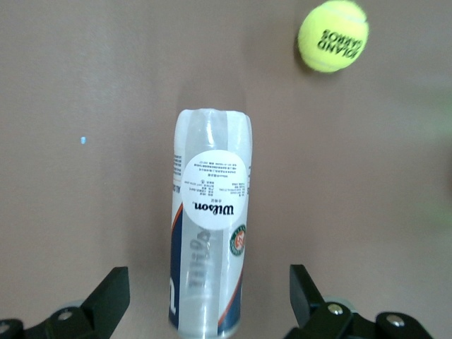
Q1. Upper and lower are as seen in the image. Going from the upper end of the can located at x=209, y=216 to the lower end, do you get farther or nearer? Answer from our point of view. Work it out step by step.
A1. Ends: lower x=200, y=338; upper x=217, y=109
Axis, upper to lower (right, down, forward): (-0.08, 0.99, 0.10)
Result: Farther

